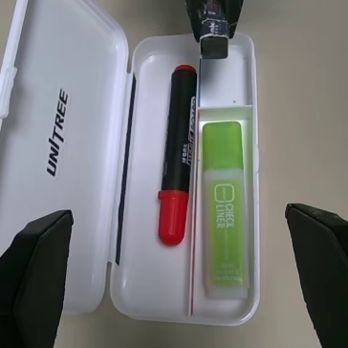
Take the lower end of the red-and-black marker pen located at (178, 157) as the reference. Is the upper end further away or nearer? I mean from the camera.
Further away.
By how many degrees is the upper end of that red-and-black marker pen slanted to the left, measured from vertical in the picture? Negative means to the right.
-5
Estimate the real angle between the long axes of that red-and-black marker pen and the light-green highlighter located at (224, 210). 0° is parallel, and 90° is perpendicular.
5 deg.
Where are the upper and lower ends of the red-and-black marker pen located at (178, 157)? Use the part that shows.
(186, 65) and (170, 245)
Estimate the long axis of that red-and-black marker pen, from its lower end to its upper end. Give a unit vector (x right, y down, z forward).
x=0.08, y=-0.93, z=0.36
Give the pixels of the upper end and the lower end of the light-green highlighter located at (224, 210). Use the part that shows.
(221, 122) and (226, 298)
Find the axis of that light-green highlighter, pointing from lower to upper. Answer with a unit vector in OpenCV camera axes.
x=0.00, y=-0.95, z=0.31
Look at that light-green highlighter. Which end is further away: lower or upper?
The upper end.
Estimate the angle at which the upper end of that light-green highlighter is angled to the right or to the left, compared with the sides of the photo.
2 deg to the left.
